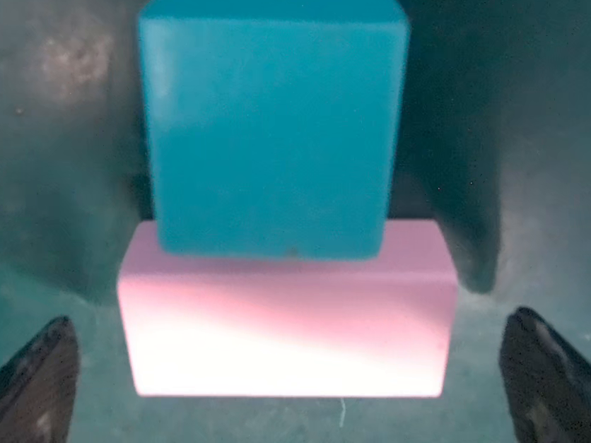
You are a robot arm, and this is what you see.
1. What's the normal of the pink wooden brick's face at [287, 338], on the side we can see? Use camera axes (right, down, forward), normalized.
[0.00, 0.64, -0.77]
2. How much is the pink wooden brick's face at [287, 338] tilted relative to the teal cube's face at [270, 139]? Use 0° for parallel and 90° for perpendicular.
2°
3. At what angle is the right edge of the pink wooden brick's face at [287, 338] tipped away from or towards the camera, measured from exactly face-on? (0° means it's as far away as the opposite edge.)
Towards by 1°
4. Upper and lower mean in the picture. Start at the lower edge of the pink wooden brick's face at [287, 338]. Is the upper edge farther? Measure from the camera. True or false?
False
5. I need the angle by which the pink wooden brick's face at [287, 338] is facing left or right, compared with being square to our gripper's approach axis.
Left by 1°
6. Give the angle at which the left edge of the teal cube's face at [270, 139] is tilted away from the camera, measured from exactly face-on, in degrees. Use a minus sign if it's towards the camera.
3
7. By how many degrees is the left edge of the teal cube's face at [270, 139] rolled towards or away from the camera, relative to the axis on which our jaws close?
Away by 2°
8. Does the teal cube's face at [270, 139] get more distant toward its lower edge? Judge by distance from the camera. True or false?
True
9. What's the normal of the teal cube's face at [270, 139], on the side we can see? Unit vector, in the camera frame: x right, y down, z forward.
[0.00, 0.61, -0.79]
